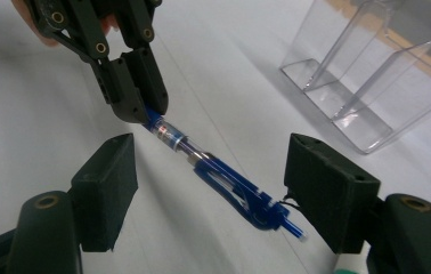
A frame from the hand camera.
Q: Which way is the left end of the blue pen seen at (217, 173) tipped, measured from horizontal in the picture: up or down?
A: Up
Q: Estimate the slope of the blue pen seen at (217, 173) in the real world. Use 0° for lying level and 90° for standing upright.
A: 7 deg
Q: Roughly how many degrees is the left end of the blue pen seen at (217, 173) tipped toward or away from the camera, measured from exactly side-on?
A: 18 deg away
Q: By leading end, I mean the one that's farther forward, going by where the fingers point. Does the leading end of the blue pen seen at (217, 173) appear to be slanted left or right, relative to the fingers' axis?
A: Left
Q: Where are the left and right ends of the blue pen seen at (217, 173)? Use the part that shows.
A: (144, 113) and (301, 243)
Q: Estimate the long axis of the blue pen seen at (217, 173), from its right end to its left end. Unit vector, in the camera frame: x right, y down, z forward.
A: [-0.75, -0.56, 0.35]
